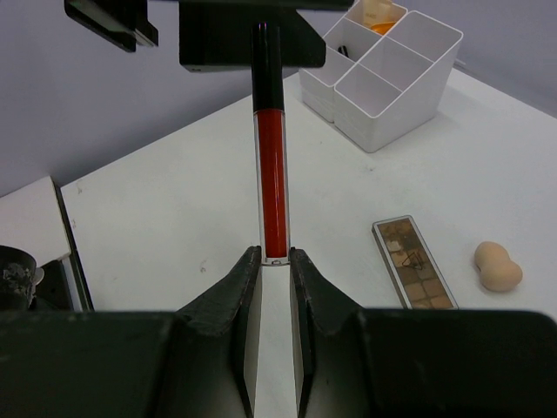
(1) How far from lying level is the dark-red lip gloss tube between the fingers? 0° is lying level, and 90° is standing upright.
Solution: 35°
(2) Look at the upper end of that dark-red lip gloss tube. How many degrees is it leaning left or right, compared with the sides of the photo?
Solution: 3° left
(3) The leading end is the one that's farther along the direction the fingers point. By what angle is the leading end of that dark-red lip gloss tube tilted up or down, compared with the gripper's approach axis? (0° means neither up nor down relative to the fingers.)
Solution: 38° up
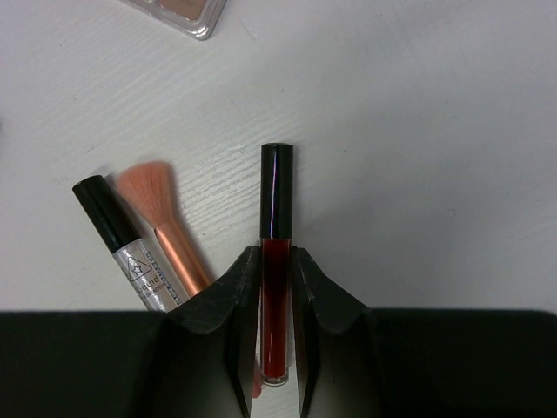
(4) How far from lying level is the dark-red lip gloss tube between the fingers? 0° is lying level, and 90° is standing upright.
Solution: 0°
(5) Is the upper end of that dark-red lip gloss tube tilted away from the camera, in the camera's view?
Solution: no
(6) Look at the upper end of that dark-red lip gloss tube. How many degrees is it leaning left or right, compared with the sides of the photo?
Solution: 1° right
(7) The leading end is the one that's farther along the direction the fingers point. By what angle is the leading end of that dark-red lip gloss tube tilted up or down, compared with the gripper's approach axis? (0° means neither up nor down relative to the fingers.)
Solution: 47° up
